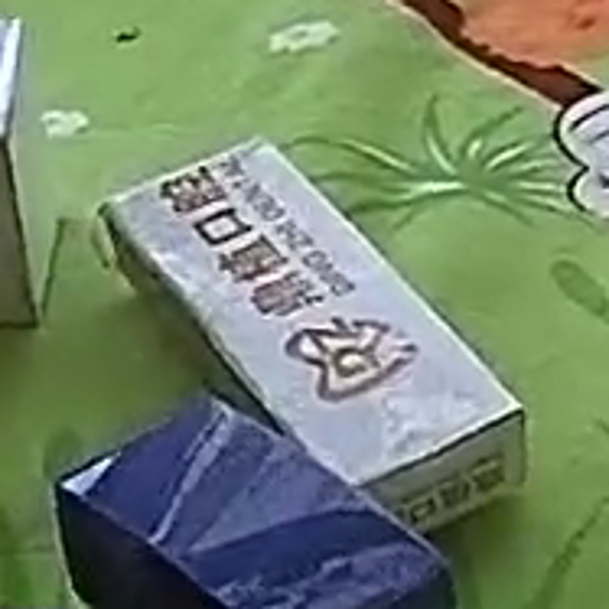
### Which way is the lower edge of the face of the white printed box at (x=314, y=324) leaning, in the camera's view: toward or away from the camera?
Toward the camera

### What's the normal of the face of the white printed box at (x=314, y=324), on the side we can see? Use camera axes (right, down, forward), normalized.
x=-0.11, y=-0.75, z=-0.66

